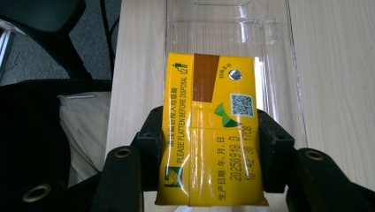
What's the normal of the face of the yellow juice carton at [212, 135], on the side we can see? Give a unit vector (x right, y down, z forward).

[-0.01, -0.28, -0.96]

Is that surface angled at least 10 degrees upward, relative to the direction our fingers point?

yes

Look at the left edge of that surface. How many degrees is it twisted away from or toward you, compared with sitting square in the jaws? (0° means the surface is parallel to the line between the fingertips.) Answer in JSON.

{"direction": "away", "degrees": 1}

